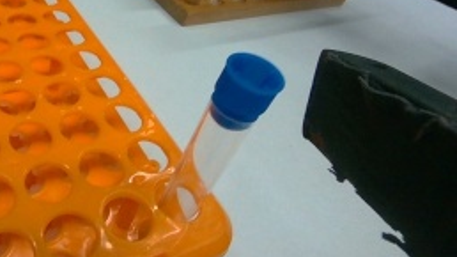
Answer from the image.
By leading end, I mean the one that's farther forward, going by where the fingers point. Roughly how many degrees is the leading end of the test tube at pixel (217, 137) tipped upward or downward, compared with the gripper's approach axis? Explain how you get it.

Ends: lower (170, 215); upper (264, 59)
Axis, upper to lower (right, down, forward): (-0.39, 0.64, 0.66)
Fingers: (-0.32, -0.48, 0.82)
Result: 68° down

